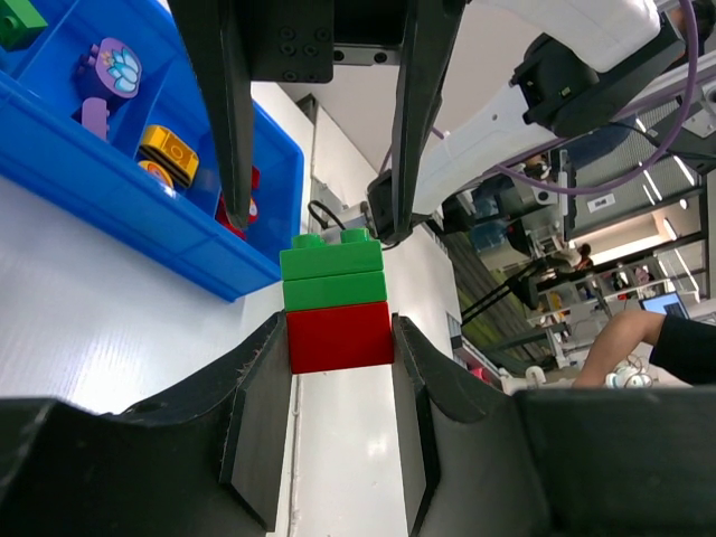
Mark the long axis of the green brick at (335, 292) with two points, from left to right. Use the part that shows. (284, 297) and (386, 286)
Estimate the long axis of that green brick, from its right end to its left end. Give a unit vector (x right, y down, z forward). x=-0.99, y=0.11, z=0.02
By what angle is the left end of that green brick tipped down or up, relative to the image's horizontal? 7 degrees down.
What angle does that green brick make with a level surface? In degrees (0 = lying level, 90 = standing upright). 60 degrees.
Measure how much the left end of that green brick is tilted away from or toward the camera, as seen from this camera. 4 degrees away from the camera.
